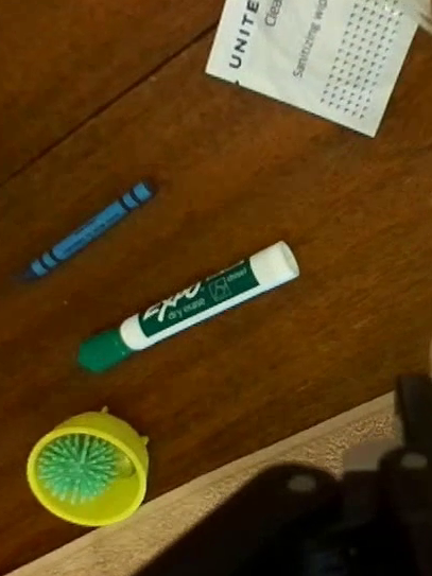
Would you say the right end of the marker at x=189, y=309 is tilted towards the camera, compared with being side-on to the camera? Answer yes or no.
yes

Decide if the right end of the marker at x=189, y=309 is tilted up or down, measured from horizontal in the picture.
up

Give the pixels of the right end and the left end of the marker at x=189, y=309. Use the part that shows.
x=295, y=257 and x=77, y=363

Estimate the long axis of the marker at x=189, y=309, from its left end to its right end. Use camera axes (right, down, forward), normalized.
[0.83, -0.42, -0.37]

